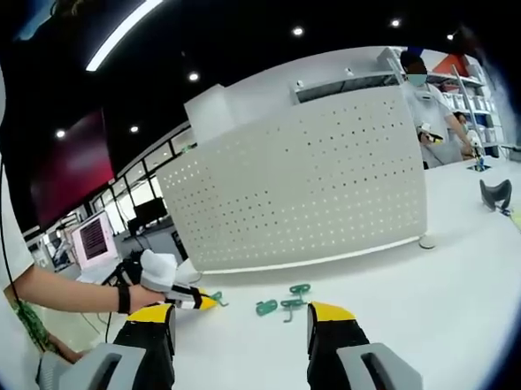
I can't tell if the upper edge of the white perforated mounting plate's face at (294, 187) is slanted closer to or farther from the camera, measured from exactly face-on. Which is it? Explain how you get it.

Normal (right, down, forward): (-0.27, 0.22, -0.94)
Result: closer

